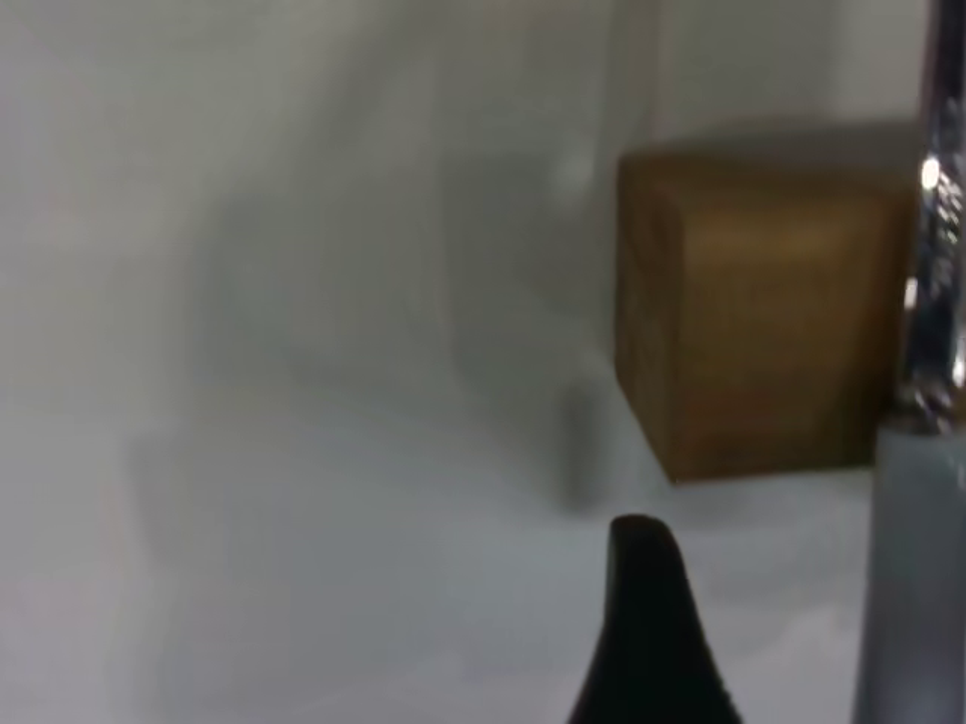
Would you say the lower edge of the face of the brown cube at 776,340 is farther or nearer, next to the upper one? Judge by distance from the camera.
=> Farther.
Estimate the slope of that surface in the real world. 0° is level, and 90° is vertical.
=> 1 degree.
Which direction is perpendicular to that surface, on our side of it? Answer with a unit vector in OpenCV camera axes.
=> (0.04, 0.37, -0.93)
